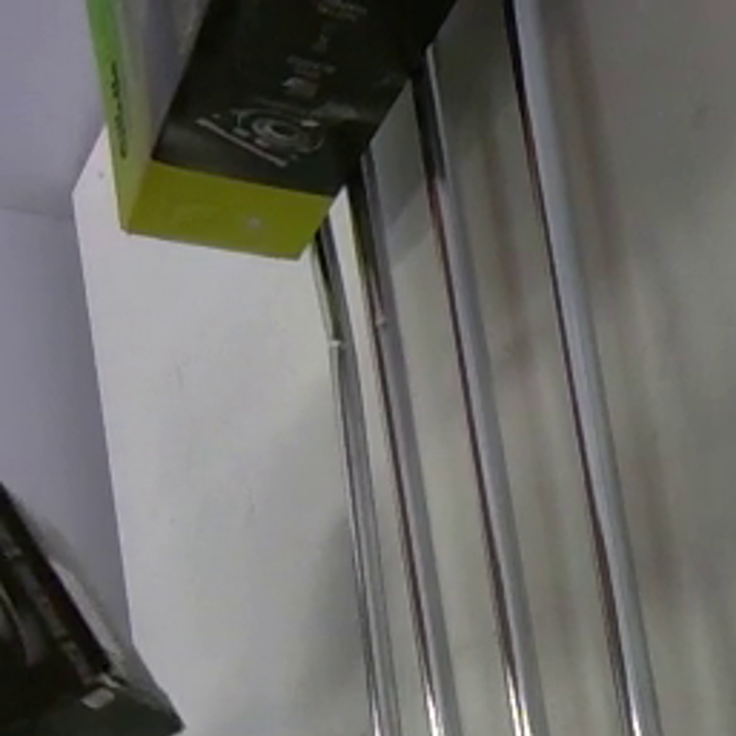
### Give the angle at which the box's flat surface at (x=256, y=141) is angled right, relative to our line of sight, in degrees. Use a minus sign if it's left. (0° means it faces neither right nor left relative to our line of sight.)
3

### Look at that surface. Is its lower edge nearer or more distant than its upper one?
more distant

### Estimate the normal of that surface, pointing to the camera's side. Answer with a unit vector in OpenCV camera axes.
x=0.09, y=0.90, z=-0.43

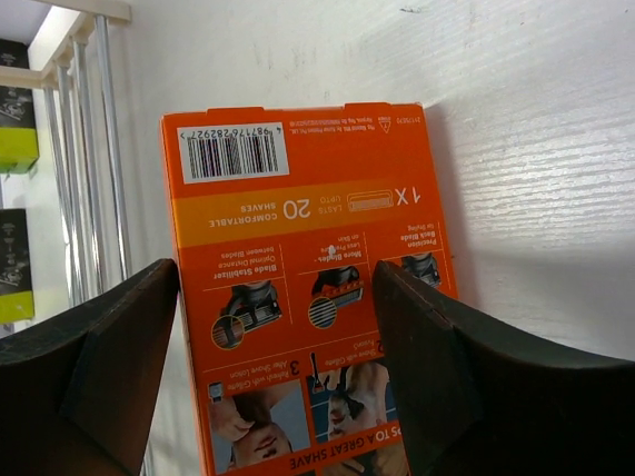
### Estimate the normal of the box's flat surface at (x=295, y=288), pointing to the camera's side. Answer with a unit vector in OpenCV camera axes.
x=0.35, y=-0.06, z=-0.93

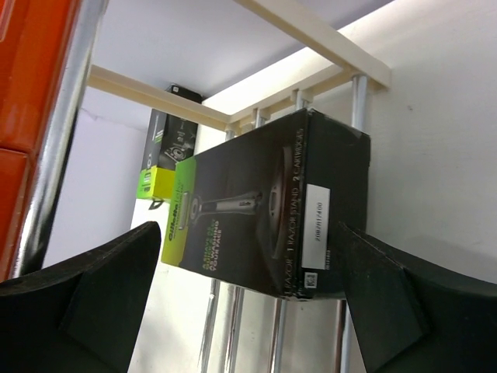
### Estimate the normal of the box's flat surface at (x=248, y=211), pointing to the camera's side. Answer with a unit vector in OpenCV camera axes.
x=-0.81, y=-0.20, z=-0.55

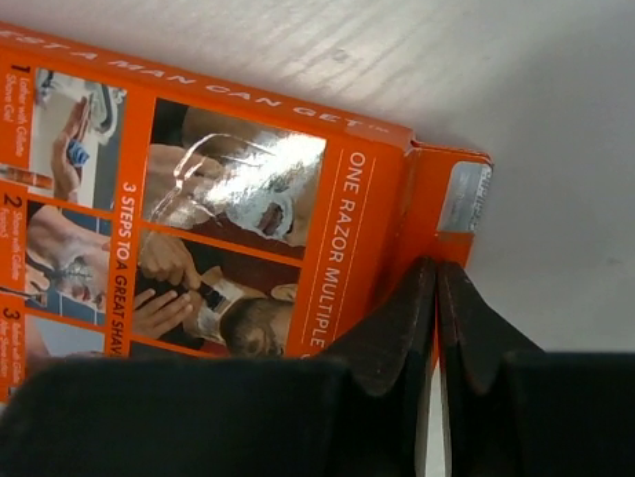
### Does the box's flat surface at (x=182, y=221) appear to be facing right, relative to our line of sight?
nope

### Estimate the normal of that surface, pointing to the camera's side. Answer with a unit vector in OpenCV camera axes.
x=-0.26, y=0.34, z=-0.90

